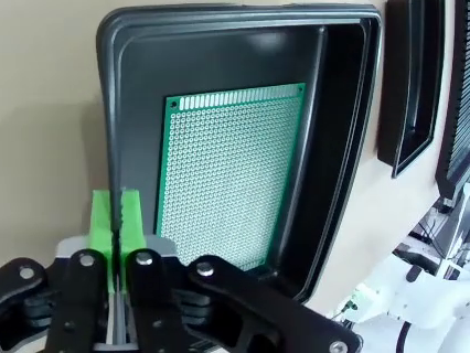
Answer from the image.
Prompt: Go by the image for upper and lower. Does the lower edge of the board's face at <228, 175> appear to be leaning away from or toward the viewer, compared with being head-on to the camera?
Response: away

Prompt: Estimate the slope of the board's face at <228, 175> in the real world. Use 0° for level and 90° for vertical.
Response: 12 deg

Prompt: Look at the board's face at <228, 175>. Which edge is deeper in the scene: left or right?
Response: right

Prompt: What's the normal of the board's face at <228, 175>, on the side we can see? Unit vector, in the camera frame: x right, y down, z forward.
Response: (0.54, 0.50, -0.68)

